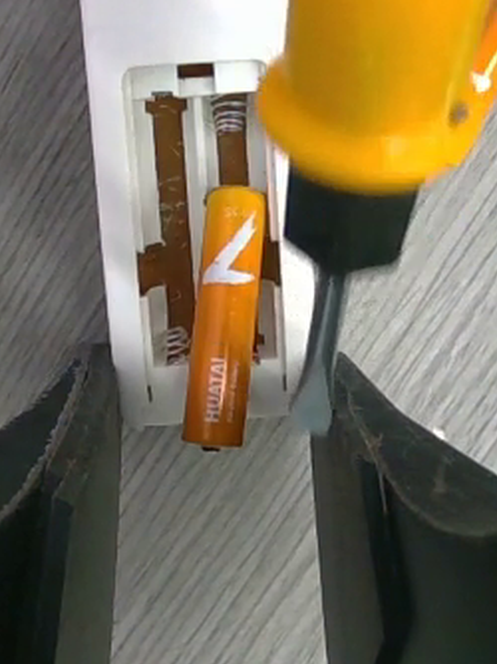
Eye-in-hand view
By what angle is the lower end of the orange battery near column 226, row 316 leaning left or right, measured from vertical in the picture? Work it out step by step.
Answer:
Ends: lower column 210, row 447; upper column 242, row 187
Result: Left by 7°.
